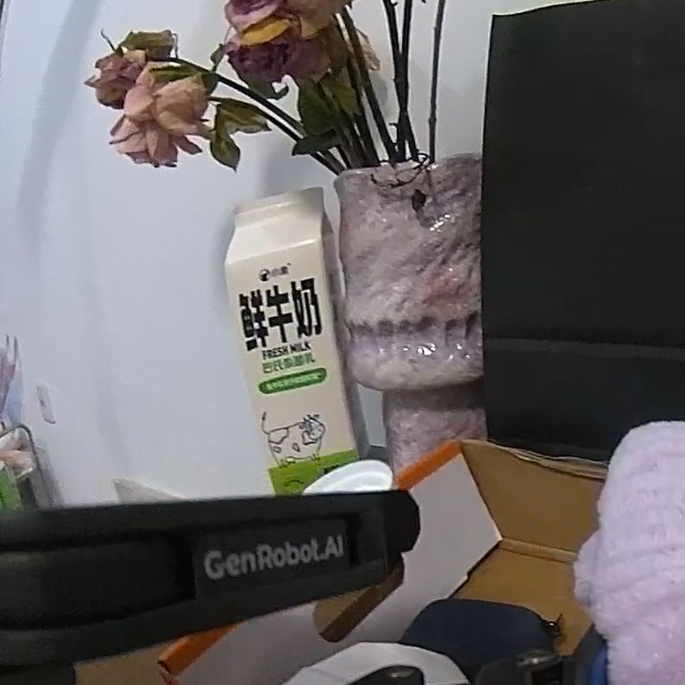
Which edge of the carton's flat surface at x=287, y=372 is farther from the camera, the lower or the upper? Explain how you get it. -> Normal (right, down, forward): (-0.12, 0.19, -0.97)
Result: Lower
